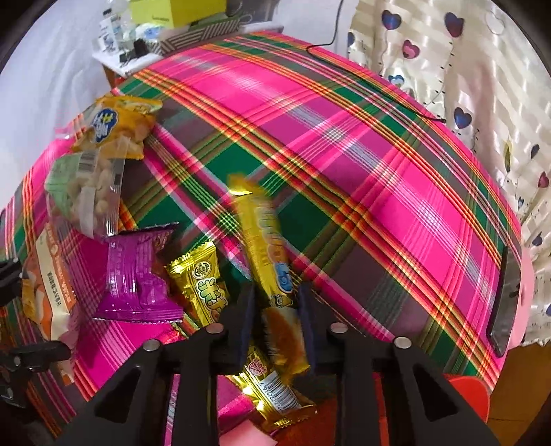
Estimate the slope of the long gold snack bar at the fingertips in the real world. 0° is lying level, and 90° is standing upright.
5°
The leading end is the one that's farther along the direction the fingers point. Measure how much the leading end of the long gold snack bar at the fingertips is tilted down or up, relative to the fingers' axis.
up by 50°
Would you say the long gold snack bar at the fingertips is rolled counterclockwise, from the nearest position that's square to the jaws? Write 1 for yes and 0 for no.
1
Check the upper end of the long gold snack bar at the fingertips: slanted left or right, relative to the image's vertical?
left
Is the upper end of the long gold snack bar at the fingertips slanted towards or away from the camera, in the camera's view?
away
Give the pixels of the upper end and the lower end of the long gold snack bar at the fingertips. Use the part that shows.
column 247, row 171 and column 298, row 380
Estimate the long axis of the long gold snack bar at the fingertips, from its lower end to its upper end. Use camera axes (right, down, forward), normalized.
x=-0.23, y=-0.87, z=0.44
